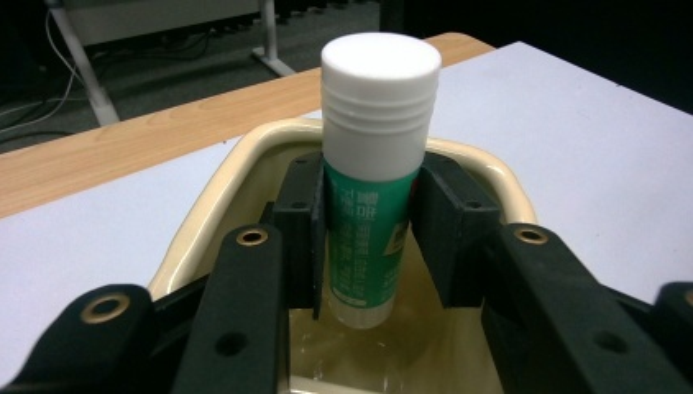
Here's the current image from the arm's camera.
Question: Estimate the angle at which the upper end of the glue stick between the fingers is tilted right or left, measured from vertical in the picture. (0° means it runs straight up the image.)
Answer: Right by 7 degrees

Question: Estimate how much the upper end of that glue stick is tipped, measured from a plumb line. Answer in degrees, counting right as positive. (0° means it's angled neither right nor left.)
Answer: -2

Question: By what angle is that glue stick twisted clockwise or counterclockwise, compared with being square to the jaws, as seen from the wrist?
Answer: Clockwise by 3 degrees

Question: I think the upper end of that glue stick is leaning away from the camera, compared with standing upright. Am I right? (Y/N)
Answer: Y

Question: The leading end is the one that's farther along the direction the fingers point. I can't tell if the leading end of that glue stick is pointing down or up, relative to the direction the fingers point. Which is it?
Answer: Down

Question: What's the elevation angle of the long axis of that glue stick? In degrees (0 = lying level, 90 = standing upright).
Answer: 81 degrees

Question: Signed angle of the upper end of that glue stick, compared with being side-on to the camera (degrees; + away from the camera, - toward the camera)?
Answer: -40

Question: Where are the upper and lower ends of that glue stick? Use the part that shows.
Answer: (387, 33) and (353, 327)

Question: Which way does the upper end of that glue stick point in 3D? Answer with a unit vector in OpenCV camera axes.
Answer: [0.06, -0.81, -0.59]

